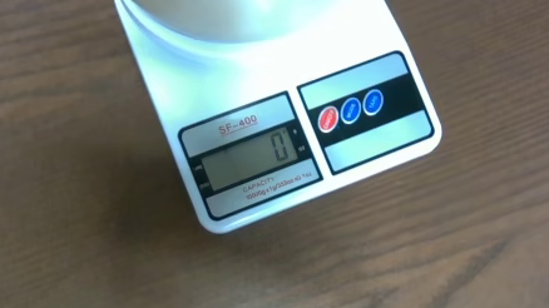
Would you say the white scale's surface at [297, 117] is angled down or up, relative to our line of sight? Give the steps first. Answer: Normal (right, down, forward): [0.14, -0.25, -0.96]
Result: up
